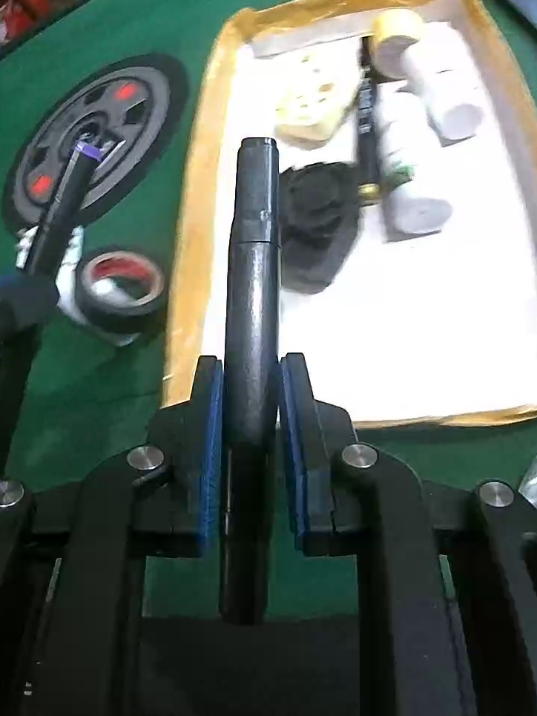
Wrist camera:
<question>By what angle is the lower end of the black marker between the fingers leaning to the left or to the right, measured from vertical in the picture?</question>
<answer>Left by 2°.</answer>
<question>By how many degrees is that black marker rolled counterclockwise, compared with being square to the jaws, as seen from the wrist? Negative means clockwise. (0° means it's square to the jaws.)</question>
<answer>-3</answer>
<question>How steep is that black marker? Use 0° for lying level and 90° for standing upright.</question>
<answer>9°.</answer>
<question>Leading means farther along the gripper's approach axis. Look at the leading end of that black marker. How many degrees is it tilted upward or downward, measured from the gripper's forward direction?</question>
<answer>Up by 56°.</answer>
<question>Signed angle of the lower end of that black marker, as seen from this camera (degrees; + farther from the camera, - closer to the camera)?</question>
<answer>-5</answer>
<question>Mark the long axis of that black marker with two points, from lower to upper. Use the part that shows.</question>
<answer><239, 625> and <258, 137></answer>
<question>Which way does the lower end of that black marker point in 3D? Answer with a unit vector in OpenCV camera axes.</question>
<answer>x=-0.03, y=0.99, z=-0.12</answer>
